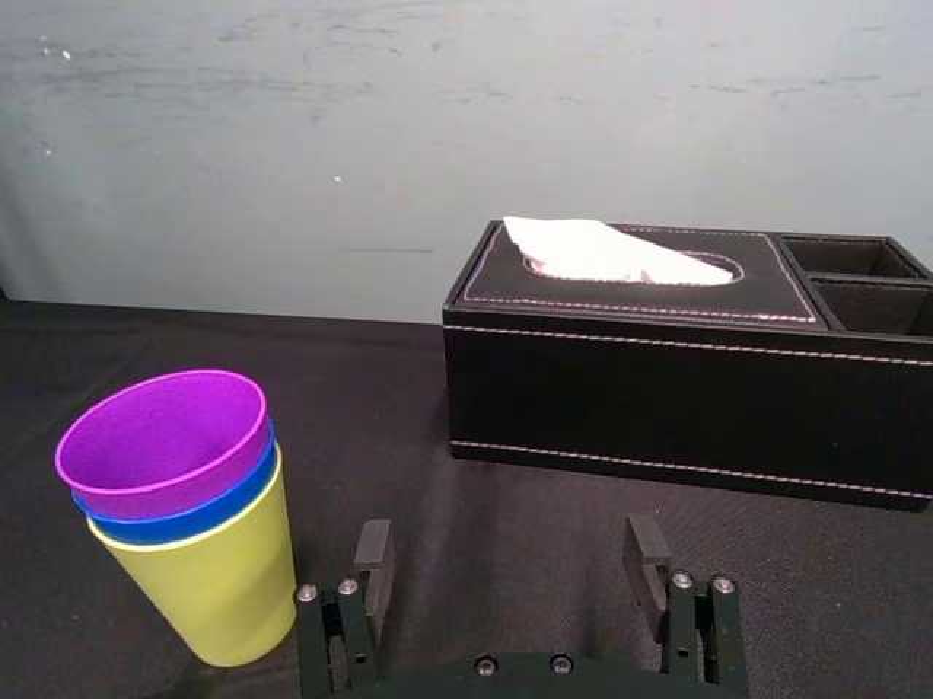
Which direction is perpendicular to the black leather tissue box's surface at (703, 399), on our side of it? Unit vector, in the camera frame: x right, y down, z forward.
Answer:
(-0.22, 0.52, -0.82)
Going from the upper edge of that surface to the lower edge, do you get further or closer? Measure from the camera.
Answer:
Further
